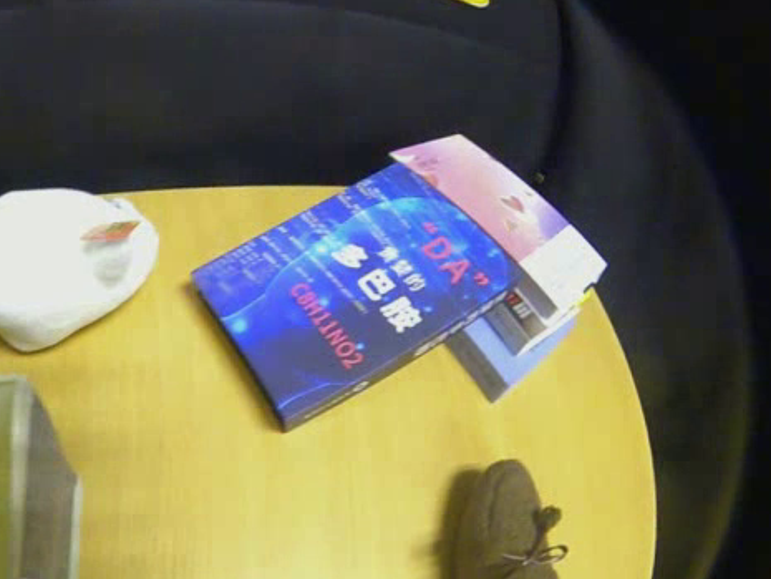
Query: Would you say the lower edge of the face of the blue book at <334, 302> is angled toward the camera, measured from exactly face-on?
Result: yes
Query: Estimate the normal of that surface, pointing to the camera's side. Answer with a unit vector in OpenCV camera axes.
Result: x=0.10, y=-0.58, z=-0.81
